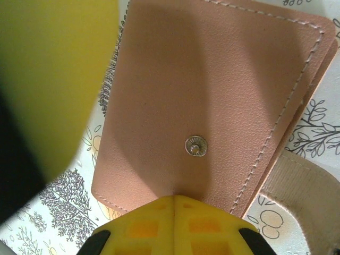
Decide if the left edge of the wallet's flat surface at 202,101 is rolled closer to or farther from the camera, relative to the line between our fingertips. farther
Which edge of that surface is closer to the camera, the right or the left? right
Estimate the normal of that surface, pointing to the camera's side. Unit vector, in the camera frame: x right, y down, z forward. x=-0.37, y=0.22, z=-0.90
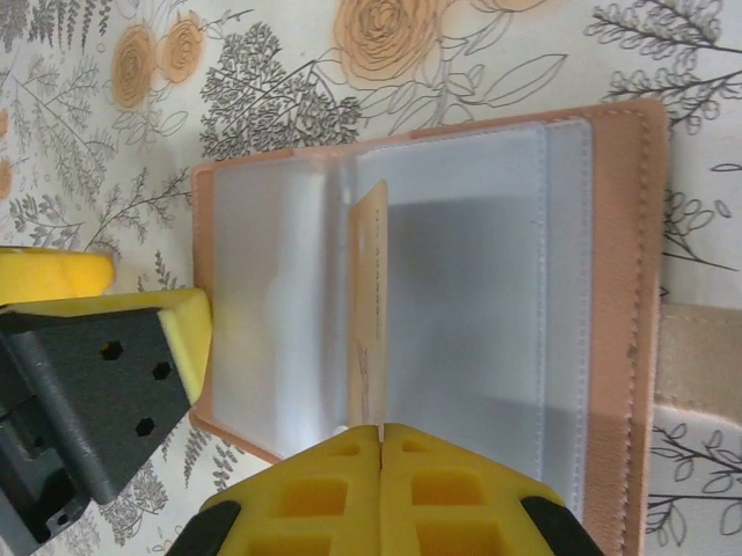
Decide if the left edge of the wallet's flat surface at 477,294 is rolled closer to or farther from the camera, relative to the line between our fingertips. farther
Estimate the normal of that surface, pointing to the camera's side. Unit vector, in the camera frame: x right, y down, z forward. x=-0.54, y=0.02, z=-0.84
